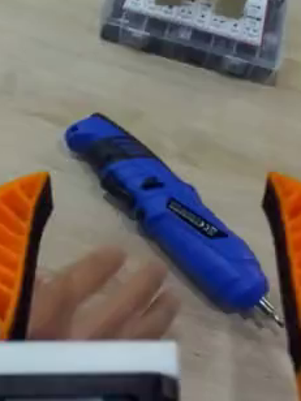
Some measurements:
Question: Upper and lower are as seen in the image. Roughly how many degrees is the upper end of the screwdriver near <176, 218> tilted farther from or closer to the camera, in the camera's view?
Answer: Farther from the camera by 14°

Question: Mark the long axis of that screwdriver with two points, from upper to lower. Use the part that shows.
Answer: <80, 116> and <281, 327>

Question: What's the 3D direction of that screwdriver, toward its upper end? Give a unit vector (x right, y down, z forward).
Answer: [-0.66, -0.70, 0.29]

